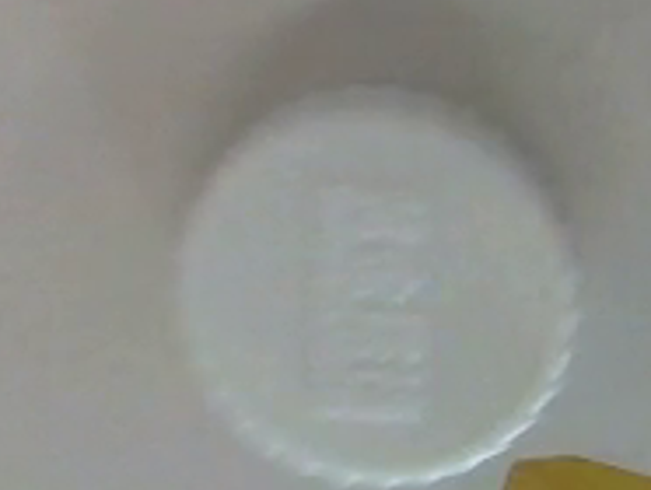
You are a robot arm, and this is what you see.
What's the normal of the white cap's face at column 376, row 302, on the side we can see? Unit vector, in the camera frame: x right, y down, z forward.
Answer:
x=-0.11, y=0.21, z=-0.97
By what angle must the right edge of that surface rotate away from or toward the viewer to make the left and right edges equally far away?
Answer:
Turn it away from the viewer by 5°
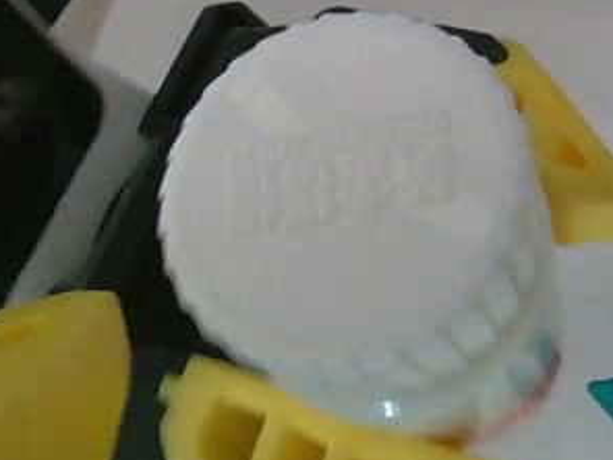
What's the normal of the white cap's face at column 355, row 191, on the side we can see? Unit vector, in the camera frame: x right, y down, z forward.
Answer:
x=-0.23, y=-0.26, z=-0.94
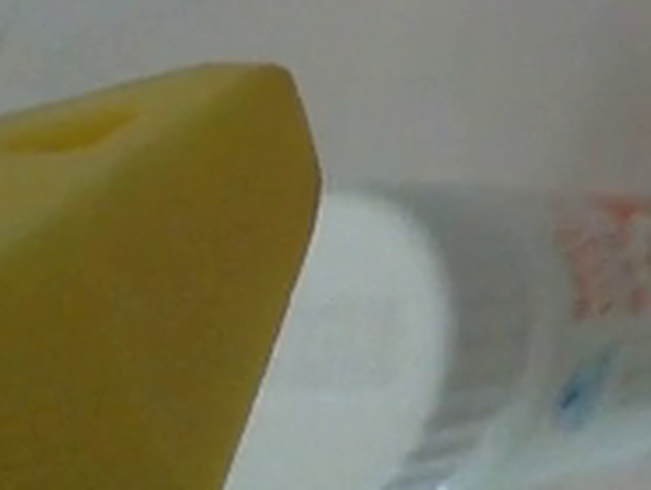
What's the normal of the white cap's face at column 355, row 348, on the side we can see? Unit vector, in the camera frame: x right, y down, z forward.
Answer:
x=-0.55, y=-0.02, z=-0.83
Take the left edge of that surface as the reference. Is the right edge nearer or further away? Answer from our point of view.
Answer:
Nearer
